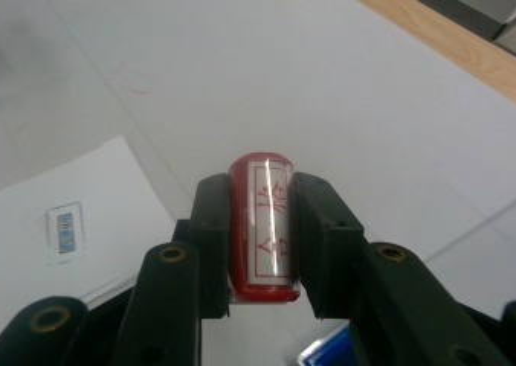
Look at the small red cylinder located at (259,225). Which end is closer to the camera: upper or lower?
Lower
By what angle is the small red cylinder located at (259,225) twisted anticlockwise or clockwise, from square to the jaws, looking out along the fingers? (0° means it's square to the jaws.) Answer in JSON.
{"direction": "none", "degrees": 0}
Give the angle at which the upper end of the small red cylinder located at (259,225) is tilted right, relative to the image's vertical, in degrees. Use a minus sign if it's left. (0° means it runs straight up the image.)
-2
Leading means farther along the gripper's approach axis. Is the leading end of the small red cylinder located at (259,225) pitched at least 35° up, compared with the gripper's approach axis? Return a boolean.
True
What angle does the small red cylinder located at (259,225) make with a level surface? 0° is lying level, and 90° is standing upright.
9°
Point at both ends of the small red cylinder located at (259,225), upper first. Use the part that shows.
(257,153) and (261,301)
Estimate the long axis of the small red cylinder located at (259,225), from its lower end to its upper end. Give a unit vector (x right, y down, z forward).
x=-0.03, y=-0.93, z=0.38
